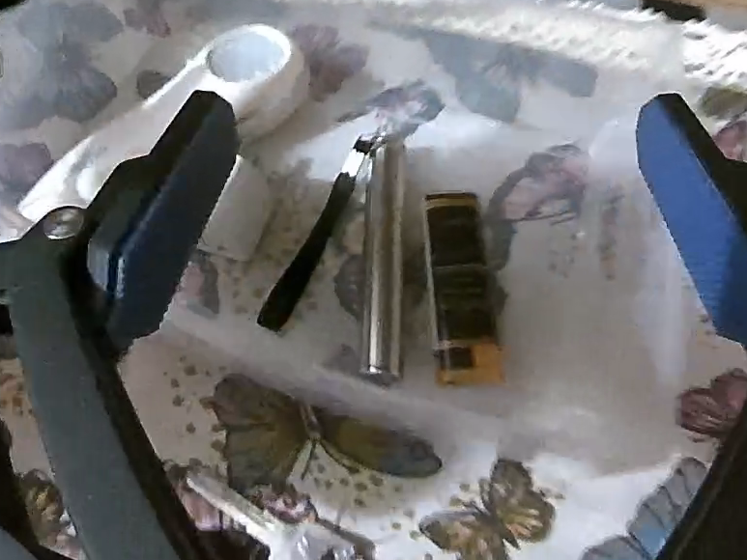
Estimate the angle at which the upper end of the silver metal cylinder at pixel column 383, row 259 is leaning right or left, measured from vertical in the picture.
Right by 2°.
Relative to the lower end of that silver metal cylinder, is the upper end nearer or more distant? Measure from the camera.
More distant.
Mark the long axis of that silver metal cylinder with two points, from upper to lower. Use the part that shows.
column 388, row 136 and column 380, row 381
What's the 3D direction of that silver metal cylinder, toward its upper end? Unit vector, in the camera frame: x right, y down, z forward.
x=0.05, y=-0.95, z=0.30
